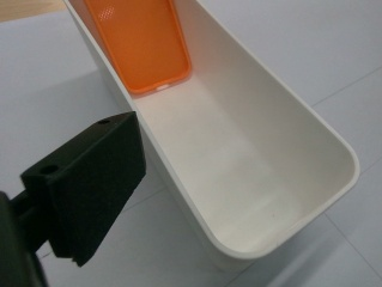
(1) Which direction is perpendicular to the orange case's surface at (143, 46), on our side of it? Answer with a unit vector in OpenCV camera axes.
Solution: (0.33, 0.37, -0.87)
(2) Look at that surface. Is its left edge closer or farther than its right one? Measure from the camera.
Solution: closer
